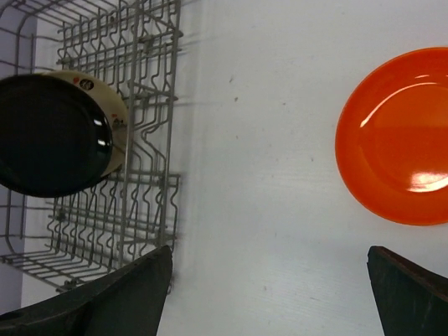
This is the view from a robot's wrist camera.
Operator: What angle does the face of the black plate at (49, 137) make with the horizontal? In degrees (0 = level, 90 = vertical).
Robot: 64 deg
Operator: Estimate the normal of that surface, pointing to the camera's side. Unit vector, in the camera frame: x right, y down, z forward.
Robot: x=0.38, y=0.17, z=-0.91
